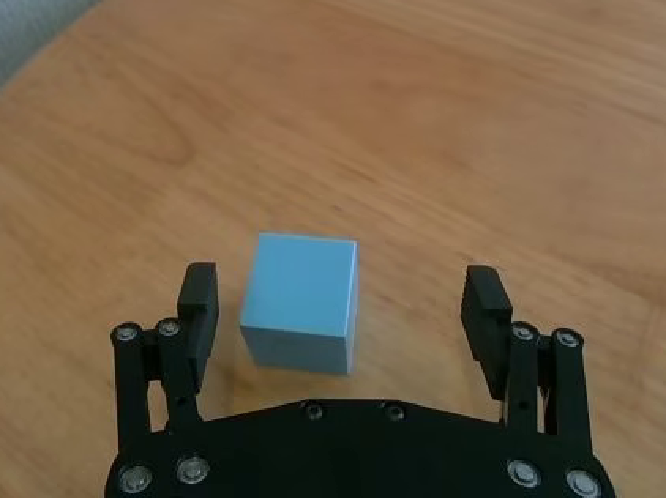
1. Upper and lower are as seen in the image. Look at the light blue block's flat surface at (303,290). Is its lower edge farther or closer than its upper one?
Closer
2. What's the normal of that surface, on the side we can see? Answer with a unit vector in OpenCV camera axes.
x=-0.06, y=-0.48, z=-0.88
